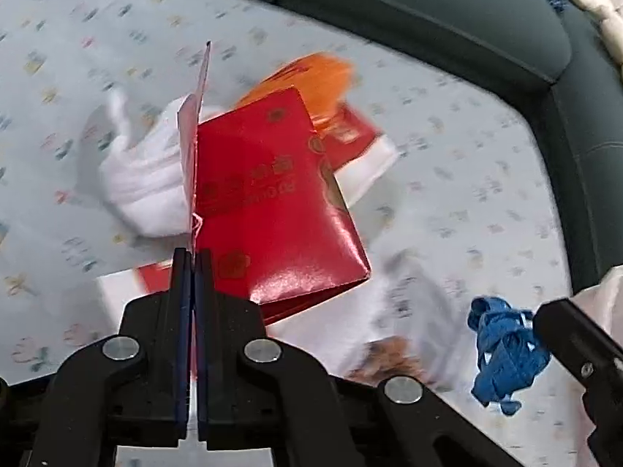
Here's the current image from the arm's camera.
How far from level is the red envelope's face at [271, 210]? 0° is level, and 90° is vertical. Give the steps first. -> Normal (right, down, forward): [-0.04, -0.48, -0.88]
Up: [0.44, -0.37, -0.82]
Result: 29°
